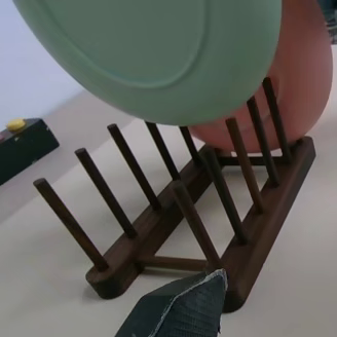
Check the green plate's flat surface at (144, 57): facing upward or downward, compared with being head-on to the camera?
Down.
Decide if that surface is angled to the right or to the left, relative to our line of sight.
Left.
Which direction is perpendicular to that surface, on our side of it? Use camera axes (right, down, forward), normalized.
[-0.53, 0.58, -0.61]
